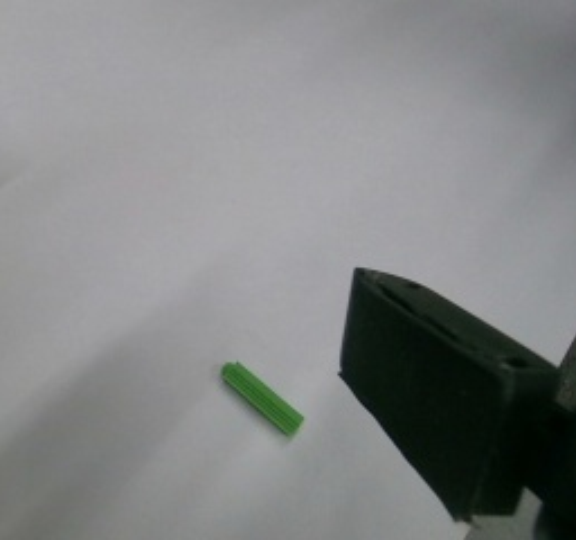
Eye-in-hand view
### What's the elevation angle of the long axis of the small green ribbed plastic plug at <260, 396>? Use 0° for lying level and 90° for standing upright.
0 degrees

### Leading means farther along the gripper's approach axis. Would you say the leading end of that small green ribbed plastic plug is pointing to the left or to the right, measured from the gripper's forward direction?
left

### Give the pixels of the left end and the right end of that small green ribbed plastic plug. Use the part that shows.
<225, 366> and <297, 429>

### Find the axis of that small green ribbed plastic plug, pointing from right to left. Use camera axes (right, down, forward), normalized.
(-0.78, -0.63, 0.07)

